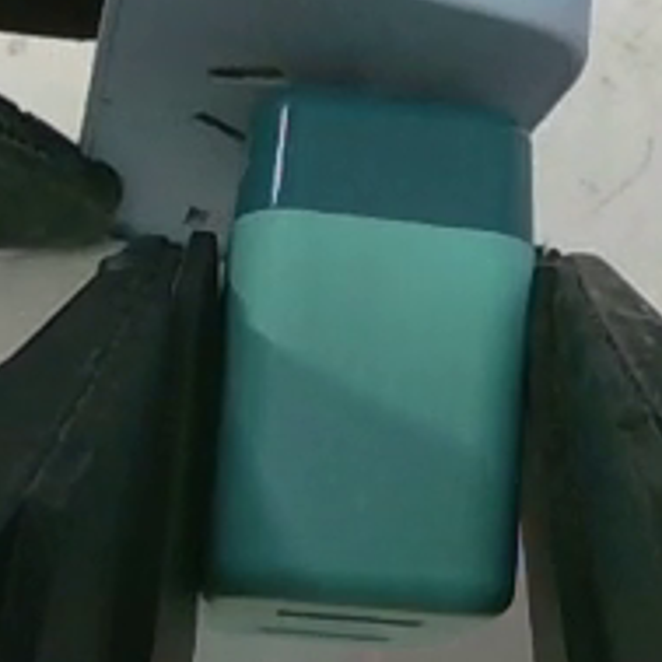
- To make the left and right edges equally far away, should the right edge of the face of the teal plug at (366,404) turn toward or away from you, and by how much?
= turn it 7° toward me
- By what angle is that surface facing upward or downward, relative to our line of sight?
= 11° upward
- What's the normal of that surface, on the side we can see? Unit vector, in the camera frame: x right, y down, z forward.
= x=0.10, y=-0.24, z=-0.97
